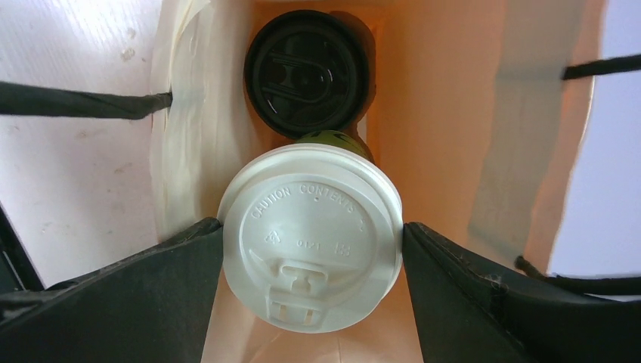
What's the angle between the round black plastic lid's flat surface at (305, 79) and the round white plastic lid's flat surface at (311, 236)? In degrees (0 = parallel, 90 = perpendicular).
5 deg.
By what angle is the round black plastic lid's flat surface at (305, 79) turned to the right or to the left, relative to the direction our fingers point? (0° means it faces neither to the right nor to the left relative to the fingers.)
To the left by 1 deg.
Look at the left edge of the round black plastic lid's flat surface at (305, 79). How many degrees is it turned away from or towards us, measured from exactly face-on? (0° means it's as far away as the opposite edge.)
Away from us by 3 deg.
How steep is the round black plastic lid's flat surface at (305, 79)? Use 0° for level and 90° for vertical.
45 deg.
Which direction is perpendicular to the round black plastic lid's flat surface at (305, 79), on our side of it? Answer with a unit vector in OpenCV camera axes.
[0.00, 0.31, -0.95]
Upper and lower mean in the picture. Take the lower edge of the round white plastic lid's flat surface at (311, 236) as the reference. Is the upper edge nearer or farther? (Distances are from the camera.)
Nearer.
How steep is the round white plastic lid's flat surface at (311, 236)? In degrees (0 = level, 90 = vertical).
46 deg.
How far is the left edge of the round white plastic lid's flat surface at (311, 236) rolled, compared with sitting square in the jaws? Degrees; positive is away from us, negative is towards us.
3
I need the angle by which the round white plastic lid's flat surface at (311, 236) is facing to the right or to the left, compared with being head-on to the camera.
To the left by 4 deg.
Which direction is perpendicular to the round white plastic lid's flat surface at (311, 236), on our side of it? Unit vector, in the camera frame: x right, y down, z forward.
[-0.04, 0.24, -0.97]
